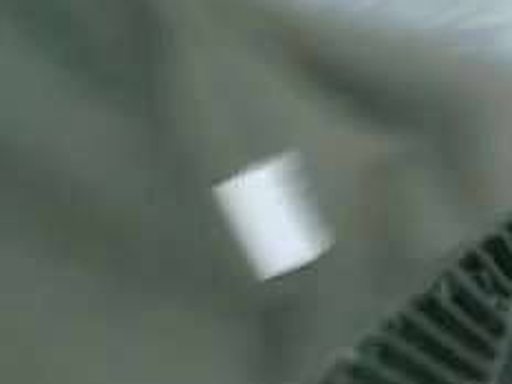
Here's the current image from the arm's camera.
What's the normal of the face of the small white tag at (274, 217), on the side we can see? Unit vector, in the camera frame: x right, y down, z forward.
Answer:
(-0.30, -0.01, -0.95)
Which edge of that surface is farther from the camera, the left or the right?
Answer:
the left edge
